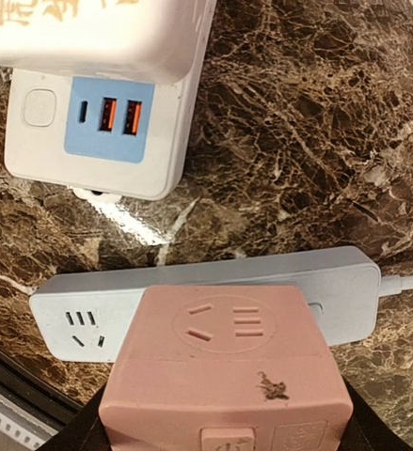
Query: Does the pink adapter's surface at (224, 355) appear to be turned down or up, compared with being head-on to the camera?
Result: up
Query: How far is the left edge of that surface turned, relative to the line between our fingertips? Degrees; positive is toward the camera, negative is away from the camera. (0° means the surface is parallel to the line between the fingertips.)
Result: 2
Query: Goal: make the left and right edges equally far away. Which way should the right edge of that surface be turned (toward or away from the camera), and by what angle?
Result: turn it toward the camera by 2°
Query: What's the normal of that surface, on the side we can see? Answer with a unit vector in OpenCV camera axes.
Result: [0.00, -0.95, -0.32]
